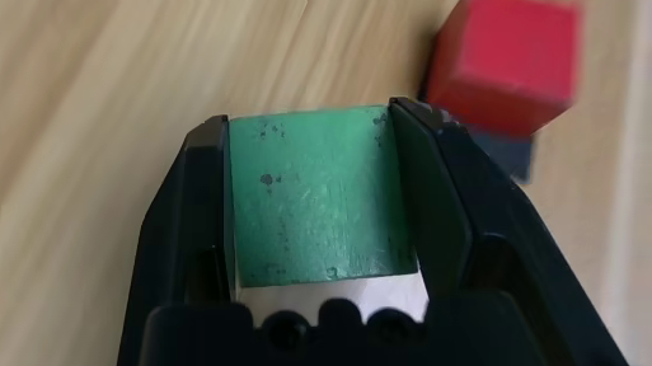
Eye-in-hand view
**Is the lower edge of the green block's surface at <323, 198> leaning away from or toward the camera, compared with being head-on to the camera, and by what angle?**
7 degrees toward the camera

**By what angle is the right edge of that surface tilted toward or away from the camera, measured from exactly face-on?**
7 degrees away from the camera

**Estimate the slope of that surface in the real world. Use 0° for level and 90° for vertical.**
6 degrees

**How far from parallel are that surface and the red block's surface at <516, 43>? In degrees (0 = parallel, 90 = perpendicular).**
5 degrees

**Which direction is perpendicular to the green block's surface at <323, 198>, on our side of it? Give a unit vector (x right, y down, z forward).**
(0.12, -0.15, -0.98)

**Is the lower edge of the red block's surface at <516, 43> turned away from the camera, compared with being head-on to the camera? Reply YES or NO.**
NO

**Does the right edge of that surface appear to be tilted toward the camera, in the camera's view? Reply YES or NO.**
NO

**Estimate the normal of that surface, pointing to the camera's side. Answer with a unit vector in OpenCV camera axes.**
(0.13, -0.23, -0.96)

